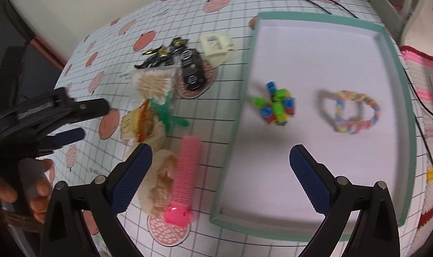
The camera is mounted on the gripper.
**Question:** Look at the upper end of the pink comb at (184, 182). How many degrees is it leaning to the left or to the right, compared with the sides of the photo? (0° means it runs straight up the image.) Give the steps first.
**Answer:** Ends: upper (193, 136); lower (177, 227)
Result: Right by 10°

